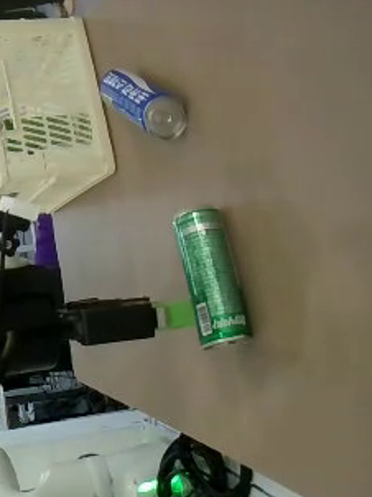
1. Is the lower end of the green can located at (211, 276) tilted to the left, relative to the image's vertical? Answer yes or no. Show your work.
Ends: lower (224, 344); upper (195, 209)
Result: No.
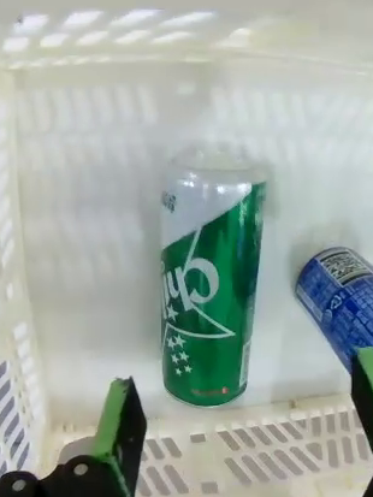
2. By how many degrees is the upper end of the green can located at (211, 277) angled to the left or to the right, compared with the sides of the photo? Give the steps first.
Ends: upper (218, 149); lower (205, 405)
Result: 3 degrees to the right.
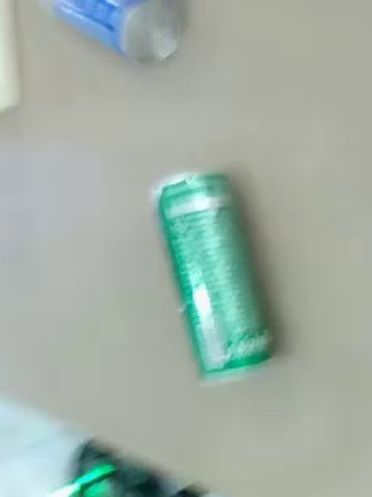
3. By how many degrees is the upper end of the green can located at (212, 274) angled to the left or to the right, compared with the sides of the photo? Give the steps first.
Ends: upper (183, 173); lower (240, 375)
Result: 16 degrees to the left.
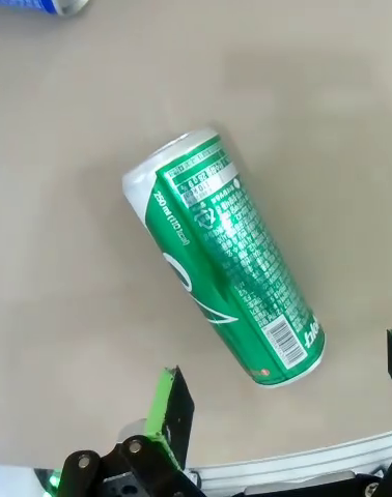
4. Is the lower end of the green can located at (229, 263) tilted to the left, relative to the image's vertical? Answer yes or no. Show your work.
Ends: lower (300, 378); upper (161, 147)
Result: No.
